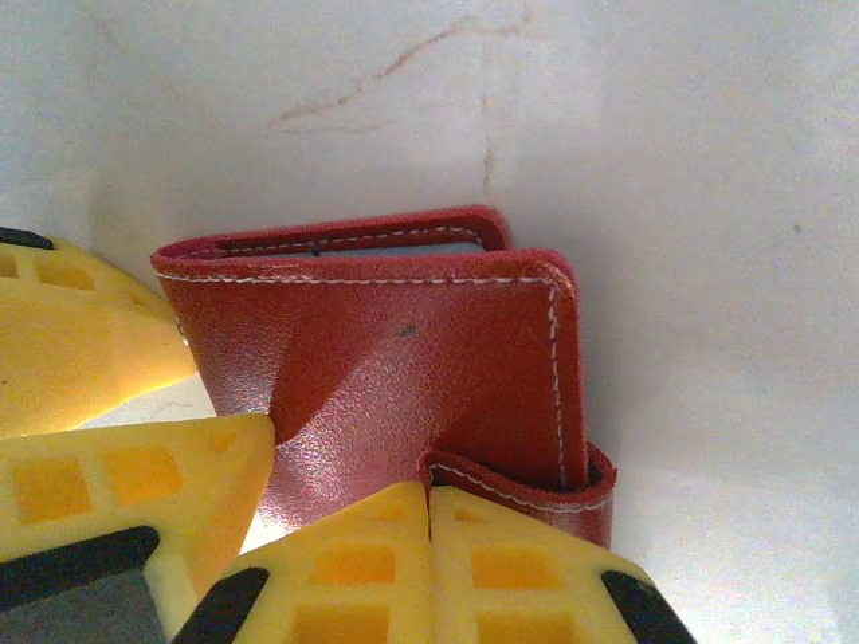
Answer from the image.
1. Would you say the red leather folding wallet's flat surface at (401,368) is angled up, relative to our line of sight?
no
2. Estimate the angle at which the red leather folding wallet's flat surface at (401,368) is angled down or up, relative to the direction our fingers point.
down by 3°
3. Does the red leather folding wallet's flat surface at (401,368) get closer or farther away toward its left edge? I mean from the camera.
farther away
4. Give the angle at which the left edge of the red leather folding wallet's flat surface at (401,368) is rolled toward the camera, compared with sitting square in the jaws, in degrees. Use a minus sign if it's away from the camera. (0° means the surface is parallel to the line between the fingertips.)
-21
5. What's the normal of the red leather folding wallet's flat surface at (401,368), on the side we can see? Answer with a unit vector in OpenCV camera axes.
[-0.36, 0.46, -0.81]
